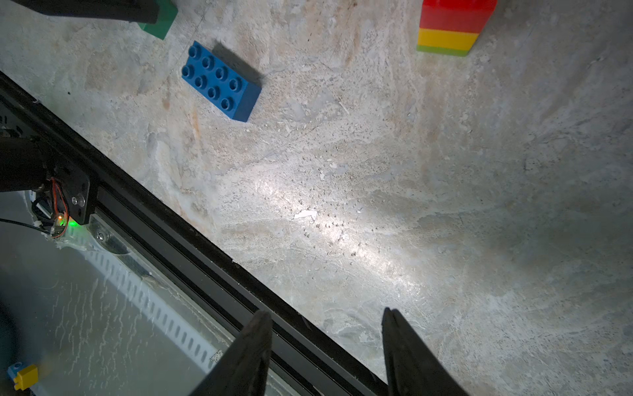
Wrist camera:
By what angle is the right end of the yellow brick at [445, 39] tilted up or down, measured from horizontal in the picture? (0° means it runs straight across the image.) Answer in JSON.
{"direction": "down", "degrees": 6}
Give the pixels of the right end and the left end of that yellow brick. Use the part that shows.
[475, 42] and [417, 37]
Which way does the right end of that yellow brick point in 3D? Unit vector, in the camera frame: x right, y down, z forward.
x=0.90, y=0.29, z=-0.31
